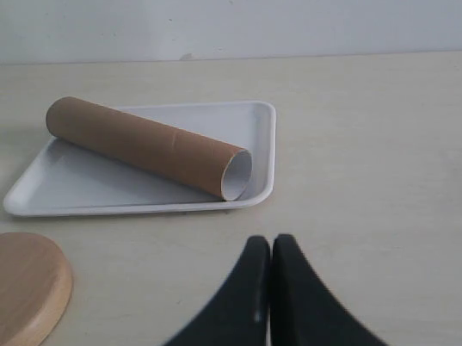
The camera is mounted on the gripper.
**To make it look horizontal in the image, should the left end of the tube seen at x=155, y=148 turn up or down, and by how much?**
turn it 19° down

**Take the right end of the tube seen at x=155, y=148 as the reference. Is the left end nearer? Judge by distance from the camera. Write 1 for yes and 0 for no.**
0

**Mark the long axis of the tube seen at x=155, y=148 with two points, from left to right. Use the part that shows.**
x=48, y=110 and x=249, y=181

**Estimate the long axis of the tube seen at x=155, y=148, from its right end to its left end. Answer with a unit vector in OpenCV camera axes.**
[-0.79, -0.28, 0.54]

